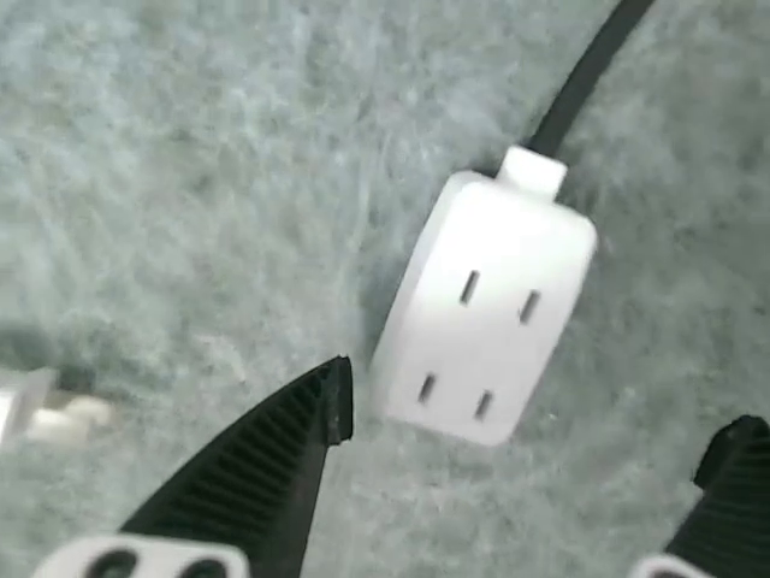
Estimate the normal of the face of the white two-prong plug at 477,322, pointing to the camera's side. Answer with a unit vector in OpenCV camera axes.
x=-0.05, y=0.33, z=-0.94
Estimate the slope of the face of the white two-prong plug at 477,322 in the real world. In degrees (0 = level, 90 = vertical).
5°
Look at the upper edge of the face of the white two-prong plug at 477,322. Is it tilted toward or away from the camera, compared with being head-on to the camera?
toward the camera
